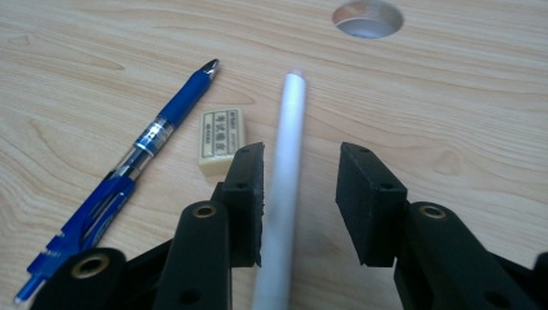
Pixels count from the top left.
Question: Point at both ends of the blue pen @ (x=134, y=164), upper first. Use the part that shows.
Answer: (x=216, y=60) and (x=22, y=305)

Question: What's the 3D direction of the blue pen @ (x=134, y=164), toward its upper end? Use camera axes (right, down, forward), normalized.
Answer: (0.41, -0.79, 0.46)

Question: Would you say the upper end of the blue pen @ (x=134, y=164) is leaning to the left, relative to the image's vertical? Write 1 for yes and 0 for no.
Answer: 0

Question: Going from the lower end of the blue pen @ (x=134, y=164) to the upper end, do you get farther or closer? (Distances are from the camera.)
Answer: Farther

